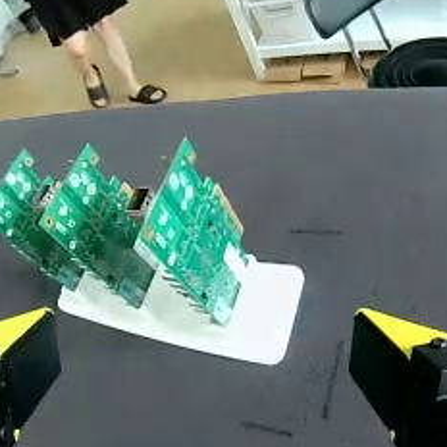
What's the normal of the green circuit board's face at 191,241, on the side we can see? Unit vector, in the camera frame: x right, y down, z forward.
x=0.88, y=0.04, z=-0.47
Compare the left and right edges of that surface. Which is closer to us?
The left edge
